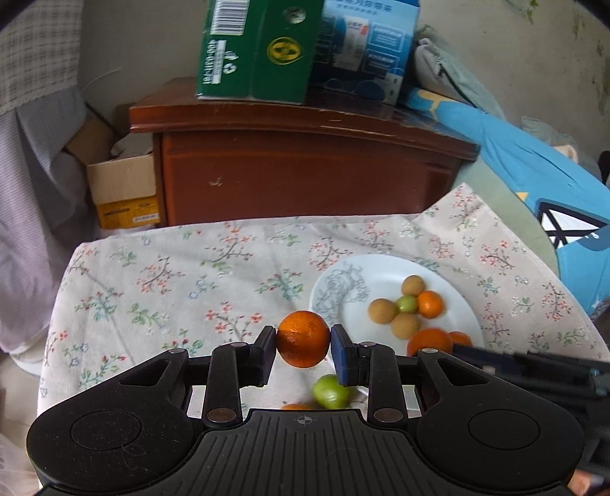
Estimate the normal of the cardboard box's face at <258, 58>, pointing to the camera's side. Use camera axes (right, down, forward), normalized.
(0.21, 0.61, -0.76)
